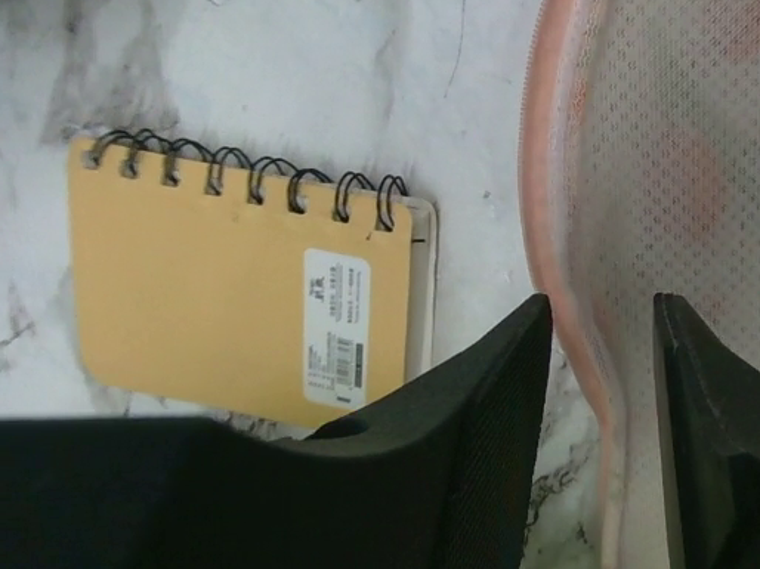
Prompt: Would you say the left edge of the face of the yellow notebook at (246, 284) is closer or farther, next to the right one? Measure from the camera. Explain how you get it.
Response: Normal (right, down, forward): x=-0.44, y=0.37, z=-0.82
Result: Farther.

